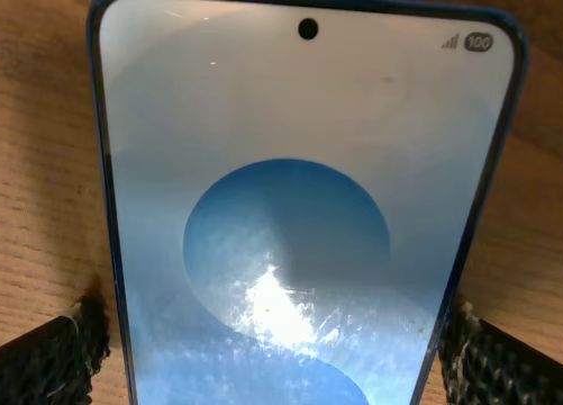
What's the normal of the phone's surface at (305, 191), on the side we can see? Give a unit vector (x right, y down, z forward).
(0.01, 0.36, -0.93)
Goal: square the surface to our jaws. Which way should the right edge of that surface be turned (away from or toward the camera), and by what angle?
0°
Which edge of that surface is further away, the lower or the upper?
Lower
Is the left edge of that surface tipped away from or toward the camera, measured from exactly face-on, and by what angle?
4° toward
